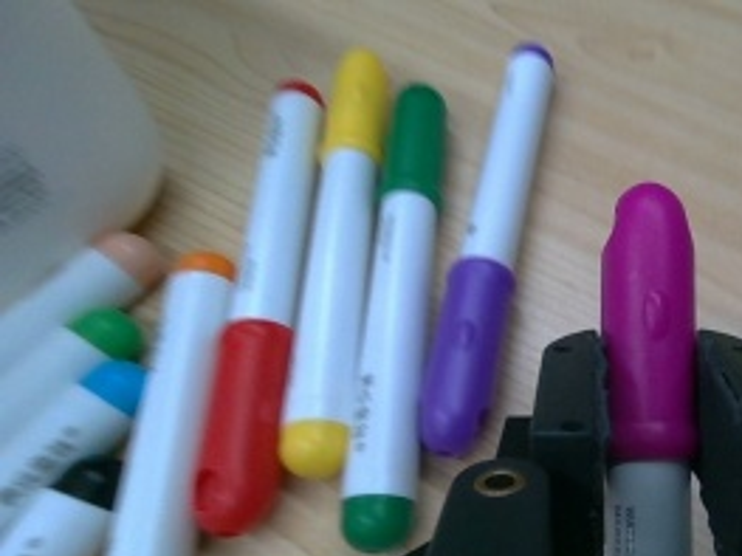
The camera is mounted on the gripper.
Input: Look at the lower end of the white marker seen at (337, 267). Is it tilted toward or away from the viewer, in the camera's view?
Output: toward
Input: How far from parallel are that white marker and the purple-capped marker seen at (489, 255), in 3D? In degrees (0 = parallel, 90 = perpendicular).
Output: 11°
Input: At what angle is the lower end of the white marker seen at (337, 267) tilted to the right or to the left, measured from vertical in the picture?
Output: left by 7°
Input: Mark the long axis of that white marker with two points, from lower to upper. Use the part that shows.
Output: (312, 475) and (365, 51)
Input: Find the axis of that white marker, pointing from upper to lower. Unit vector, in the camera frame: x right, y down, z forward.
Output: [-0.08, 0.82, -0.56]
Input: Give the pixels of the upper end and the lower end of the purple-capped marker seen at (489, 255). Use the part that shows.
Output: (535, 43) and (446, 454)
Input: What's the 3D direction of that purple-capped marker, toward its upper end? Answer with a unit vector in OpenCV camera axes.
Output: [0.27, -0.81, 0.52]
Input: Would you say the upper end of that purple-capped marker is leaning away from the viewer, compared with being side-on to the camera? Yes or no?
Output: yes
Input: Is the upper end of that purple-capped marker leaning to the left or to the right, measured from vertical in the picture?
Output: right
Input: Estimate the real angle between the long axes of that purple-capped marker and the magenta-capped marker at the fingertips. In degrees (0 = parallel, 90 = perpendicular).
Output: 11°
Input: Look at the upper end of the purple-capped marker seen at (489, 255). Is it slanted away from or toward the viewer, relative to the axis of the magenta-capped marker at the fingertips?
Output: away
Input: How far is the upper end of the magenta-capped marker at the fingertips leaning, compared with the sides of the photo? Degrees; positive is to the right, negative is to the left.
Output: -3
